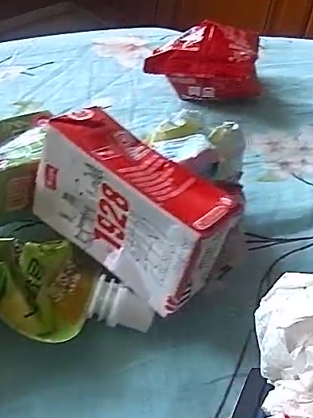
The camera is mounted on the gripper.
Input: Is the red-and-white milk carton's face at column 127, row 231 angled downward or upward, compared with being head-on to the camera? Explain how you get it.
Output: Normal (right, down, forward): x=-0.62, y=0.31, z=-0.72
Result: down
